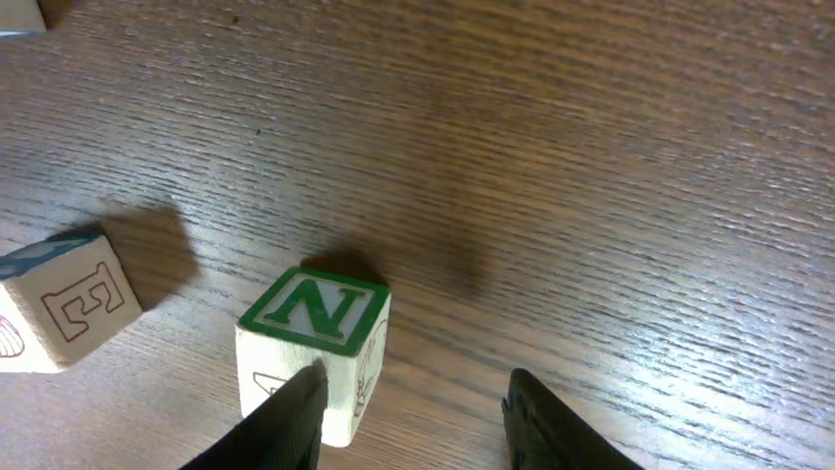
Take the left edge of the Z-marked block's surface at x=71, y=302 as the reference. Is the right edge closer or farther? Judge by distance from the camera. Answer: farther
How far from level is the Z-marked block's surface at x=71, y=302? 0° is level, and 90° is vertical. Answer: 90°
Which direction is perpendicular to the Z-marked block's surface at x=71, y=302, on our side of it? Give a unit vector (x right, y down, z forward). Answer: (0.96, -0.10, -0.28)
